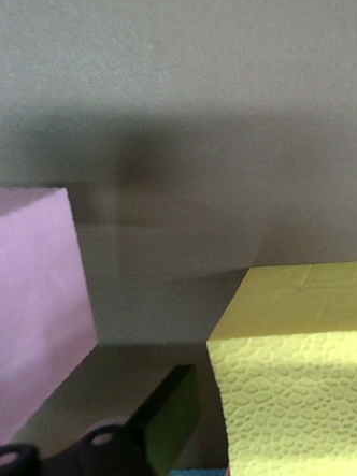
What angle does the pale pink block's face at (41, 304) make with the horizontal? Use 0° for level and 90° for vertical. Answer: 83°.
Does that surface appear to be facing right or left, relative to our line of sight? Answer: Right.
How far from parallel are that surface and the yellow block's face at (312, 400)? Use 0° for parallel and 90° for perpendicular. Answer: 83°.
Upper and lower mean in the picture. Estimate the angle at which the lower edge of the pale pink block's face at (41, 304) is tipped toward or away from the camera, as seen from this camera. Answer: 7° toward the camera.
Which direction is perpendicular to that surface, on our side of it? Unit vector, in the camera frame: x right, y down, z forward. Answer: (0.96, -0.10, -0.28)
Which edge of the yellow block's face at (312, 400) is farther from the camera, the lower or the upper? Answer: The lower edge.
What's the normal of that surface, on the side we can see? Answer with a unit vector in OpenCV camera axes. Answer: (-0.36, 0.27, -0.89)
